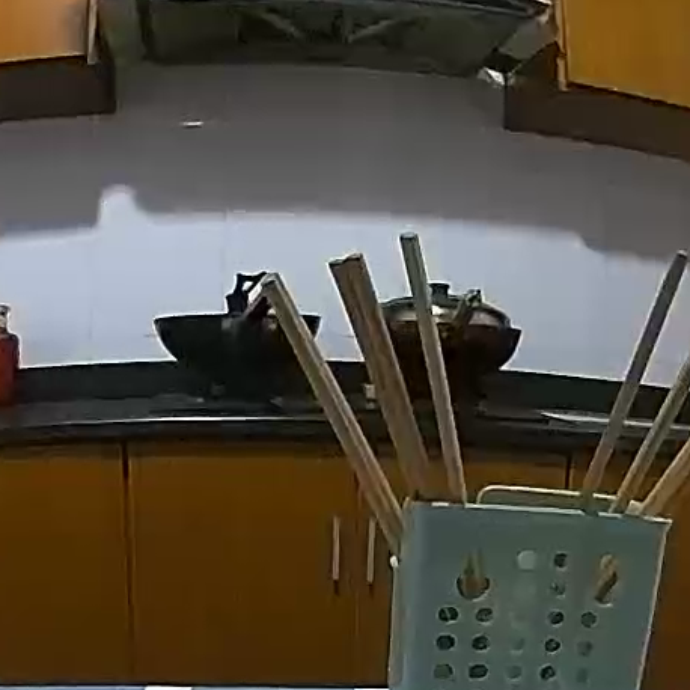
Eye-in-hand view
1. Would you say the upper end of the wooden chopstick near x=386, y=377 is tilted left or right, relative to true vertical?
Left
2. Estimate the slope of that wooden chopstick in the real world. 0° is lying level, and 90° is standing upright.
61°
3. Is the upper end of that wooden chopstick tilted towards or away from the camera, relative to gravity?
Towards
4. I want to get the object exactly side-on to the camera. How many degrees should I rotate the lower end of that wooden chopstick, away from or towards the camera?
Turn it towards the camera by 22°
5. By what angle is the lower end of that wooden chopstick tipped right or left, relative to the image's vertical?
Right by 18°
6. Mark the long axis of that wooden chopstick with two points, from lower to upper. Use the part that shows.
x=425, y=499 and x=344, y=256
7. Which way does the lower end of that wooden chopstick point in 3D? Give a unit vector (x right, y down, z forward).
[0.30, 0.90, 0.32]
